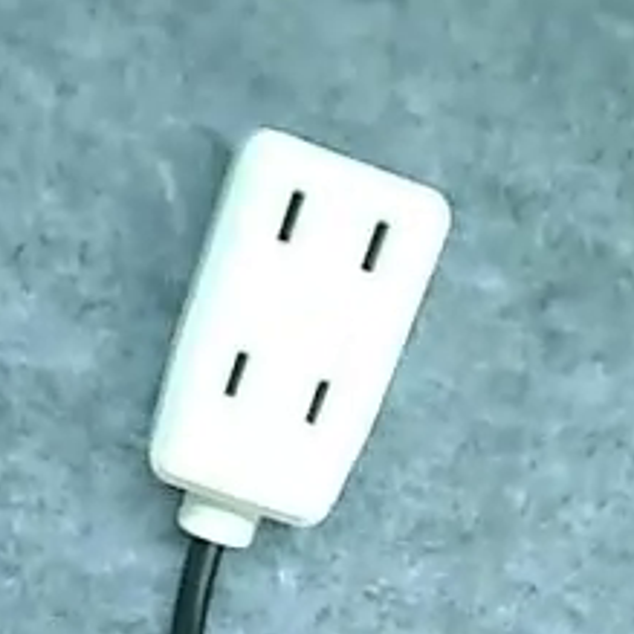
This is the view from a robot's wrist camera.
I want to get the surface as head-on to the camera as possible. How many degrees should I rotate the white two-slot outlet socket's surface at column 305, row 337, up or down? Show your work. Normal (right, down, forward): x=0.13, y=0.10, z=-0.99
Result: turn it up by 7°
